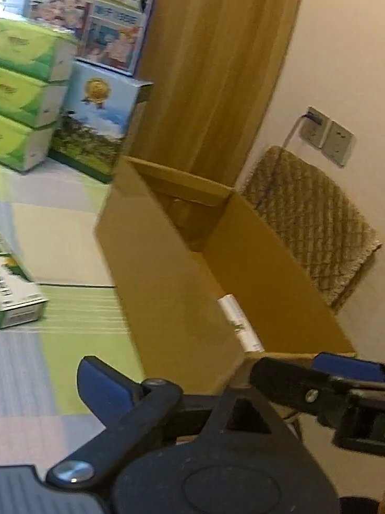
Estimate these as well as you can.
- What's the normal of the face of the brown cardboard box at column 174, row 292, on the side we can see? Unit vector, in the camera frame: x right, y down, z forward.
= (-0.79, -0.12, -0.60)
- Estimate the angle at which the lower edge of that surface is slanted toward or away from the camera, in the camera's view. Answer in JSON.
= {"direction": "toward", "degrees": 8}
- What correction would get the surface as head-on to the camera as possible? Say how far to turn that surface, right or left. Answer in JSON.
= {"turn": "right", "degrees": 55}
